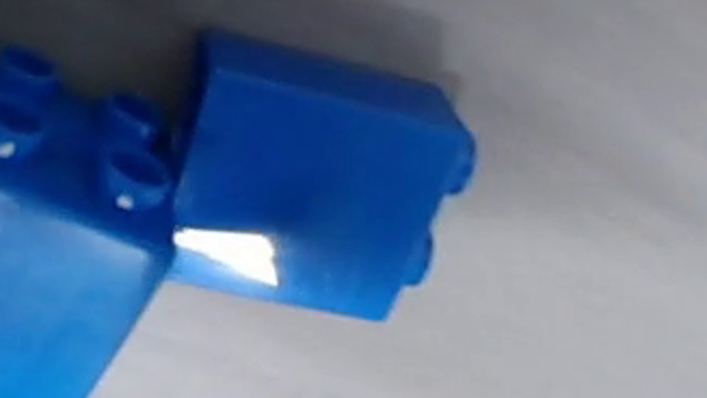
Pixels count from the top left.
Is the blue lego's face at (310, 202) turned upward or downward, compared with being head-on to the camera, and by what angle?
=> Down by 30°.
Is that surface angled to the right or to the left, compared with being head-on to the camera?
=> Right.
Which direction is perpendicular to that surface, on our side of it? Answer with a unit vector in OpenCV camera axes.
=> x=0.21, y=0.49, z=-0.84
